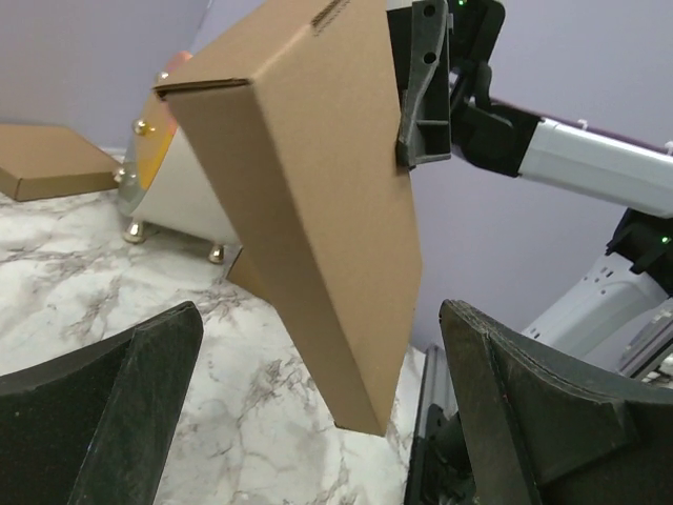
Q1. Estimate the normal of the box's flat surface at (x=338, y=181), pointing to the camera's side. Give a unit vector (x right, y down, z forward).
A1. (0.92, 0.05, -0.39)

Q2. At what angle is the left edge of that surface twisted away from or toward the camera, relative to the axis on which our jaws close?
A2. Toward by 67°

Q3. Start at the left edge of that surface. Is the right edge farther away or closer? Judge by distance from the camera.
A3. Farther away

